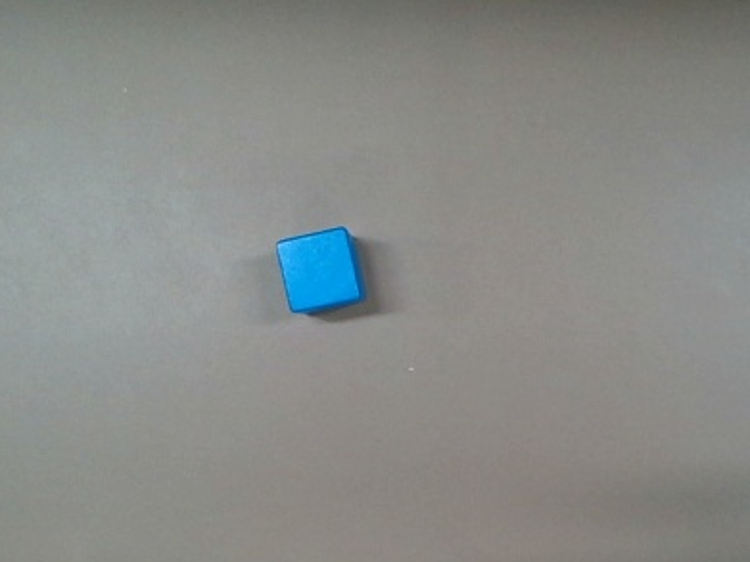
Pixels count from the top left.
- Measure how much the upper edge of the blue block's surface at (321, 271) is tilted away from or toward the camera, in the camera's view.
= 4 degrees away
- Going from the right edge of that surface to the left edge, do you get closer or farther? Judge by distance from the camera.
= farther
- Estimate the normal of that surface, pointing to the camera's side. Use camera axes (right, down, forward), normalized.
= (-0.08, -0.06, -1.00)
